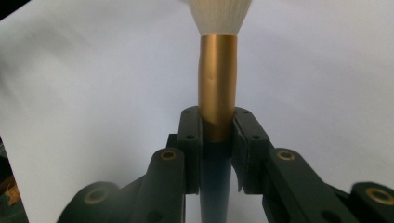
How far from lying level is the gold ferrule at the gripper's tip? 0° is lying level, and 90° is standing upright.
45°

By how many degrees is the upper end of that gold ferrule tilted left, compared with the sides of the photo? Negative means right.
-1

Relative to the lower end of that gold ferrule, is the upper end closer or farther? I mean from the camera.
closer

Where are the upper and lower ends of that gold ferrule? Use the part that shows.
column 218, row 34 and column 216, row 141

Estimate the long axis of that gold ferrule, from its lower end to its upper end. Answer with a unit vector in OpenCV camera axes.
x=-0.02, y=-0.94, z=-0.35

